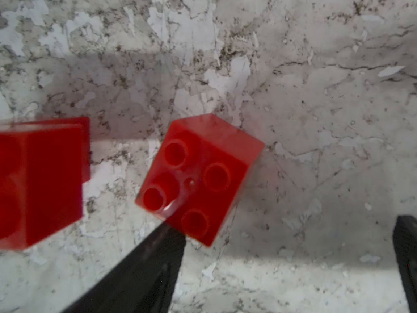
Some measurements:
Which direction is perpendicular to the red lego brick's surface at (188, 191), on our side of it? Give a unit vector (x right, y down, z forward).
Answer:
(-0.32, 0.16, -0.93)
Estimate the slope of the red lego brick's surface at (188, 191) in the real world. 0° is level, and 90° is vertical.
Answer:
3 deg
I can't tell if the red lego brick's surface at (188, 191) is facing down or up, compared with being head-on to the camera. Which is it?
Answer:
Down
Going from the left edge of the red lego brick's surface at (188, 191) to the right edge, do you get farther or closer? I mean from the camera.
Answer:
Closer
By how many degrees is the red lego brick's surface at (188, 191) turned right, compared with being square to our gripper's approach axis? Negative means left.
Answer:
-2
